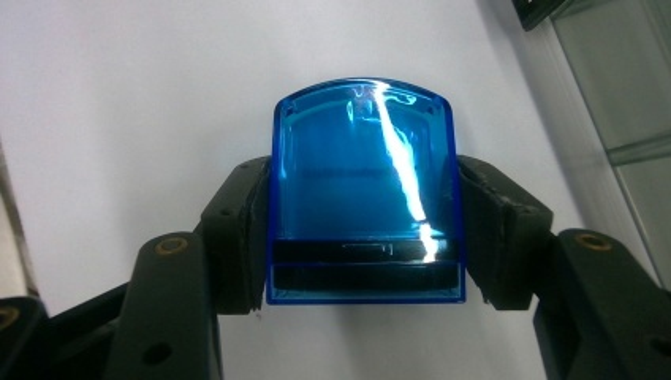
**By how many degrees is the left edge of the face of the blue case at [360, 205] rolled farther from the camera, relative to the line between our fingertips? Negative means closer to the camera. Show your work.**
Normal (right, down, forward): (-0.04, -0.07, -1.00)
Line between the fingertips: (1.00, 0.01, 0.01)
Result: 3

